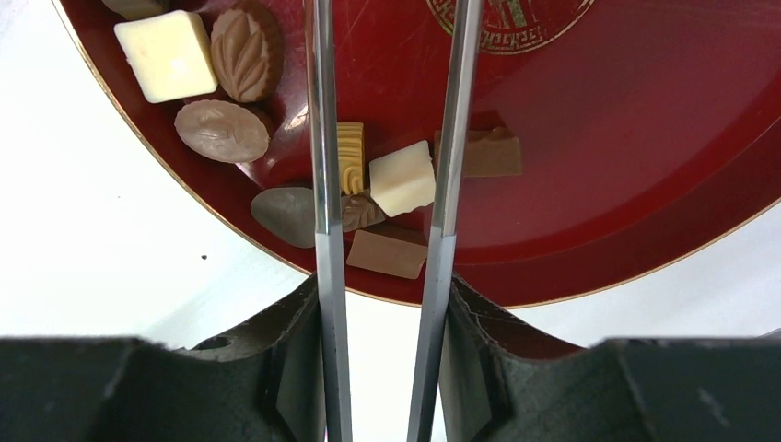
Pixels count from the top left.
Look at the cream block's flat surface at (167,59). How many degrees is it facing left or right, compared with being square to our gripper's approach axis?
1 degree right

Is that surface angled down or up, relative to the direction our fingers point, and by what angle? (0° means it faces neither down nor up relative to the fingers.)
17 degrees up

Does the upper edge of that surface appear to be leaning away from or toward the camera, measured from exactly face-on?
Toward

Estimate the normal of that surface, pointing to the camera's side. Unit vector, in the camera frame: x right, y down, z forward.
x=0.01, y=0.56, z=-0.83

